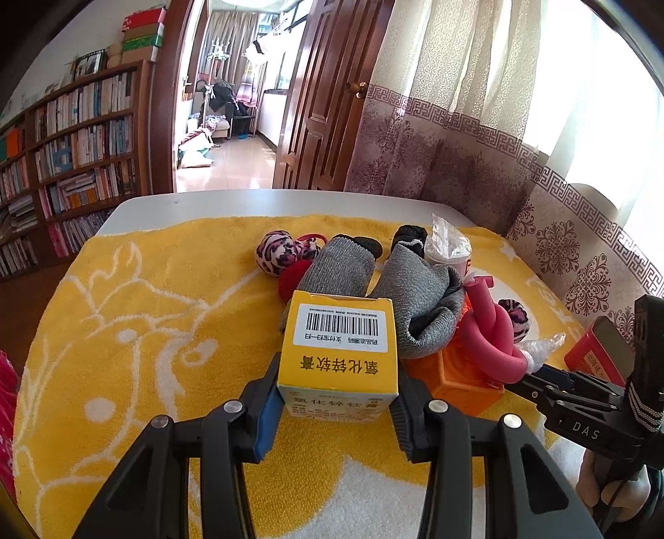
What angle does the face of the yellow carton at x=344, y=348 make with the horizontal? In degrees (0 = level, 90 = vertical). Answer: 16°
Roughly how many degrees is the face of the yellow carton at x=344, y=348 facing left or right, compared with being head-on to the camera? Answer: 7° right
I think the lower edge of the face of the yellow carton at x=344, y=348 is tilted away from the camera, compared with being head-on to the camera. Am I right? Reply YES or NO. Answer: NO
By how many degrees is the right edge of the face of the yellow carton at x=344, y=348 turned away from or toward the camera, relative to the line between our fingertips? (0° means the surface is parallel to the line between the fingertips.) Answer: 4° away from the camera
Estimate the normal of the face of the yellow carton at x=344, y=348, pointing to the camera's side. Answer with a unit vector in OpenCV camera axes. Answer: x=0.07, y=-0.63, z=-0.77
